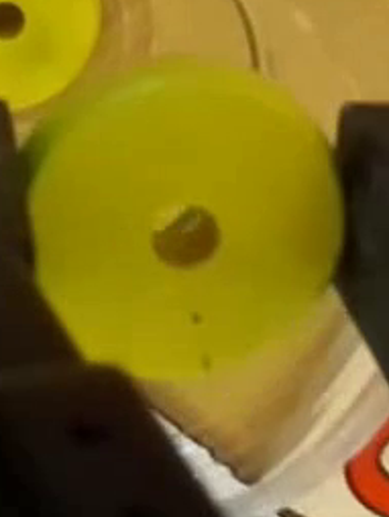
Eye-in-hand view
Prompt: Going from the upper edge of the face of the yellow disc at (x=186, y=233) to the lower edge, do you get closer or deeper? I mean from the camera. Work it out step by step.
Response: Normal (right, down, forward): x=0.17, y=0.34, z=-0.92
Result: deeper

